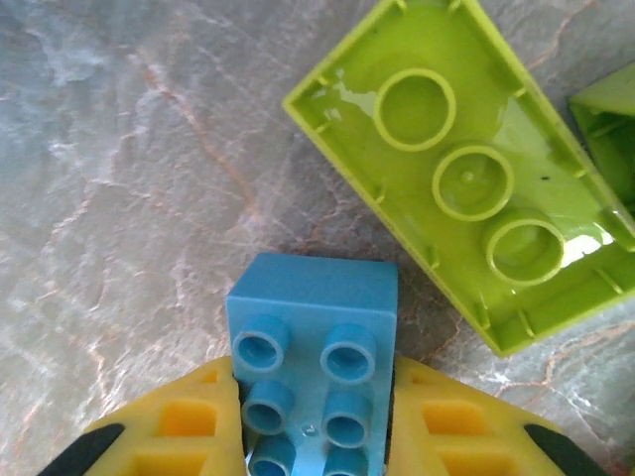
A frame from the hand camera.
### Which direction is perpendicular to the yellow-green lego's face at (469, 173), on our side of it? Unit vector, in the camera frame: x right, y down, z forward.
[-0.19, 0.38, -0.90]

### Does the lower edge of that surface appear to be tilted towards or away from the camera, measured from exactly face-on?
away from the camera

